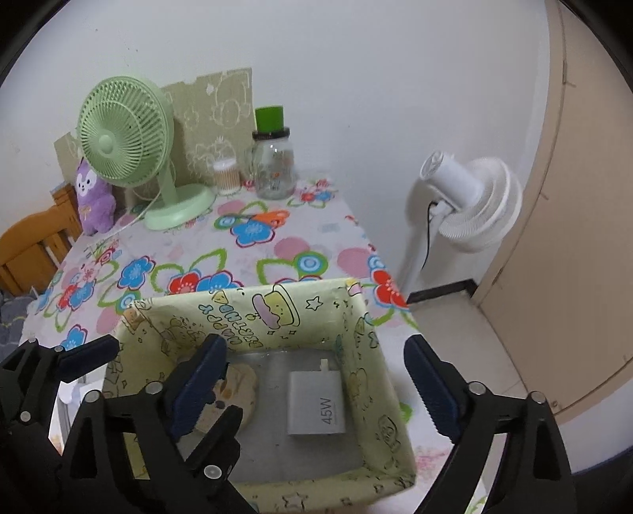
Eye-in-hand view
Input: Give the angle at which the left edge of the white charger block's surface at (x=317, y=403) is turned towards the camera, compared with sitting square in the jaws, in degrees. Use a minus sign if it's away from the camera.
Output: 0
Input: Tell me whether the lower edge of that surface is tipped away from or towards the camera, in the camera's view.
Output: Towards.
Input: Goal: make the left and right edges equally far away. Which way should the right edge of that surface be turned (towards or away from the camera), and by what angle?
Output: Turn it 1° towards the camera.
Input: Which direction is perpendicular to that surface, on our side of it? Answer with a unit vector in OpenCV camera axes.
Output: (0.01, -0.76, -0.65)
